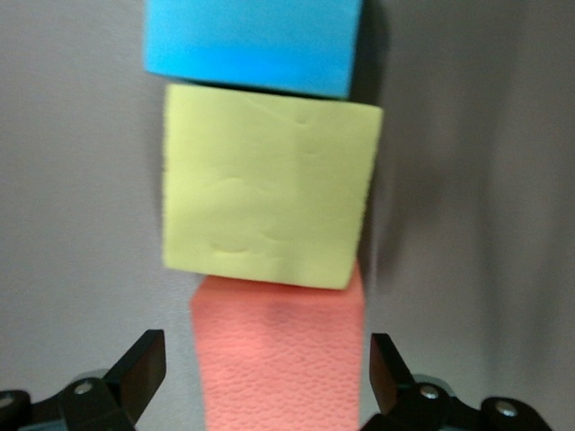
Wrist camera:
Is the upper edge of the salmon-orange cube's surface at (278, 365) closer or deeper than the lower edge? closer
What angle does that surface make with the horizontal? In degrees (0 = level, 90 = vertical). 4 degrees
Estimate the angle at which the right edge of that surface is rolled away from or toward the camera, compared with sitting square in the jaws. 2 degrees toward the camera
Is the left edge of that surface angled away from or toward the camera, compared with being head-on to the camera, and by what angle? 5 degrees away from the camera
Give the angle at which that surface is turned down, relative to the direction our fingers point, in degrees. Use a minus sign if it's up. 10
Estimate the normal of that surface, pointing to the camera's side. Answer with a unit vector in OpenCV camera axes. (-0.05, 0.25, -0.97)
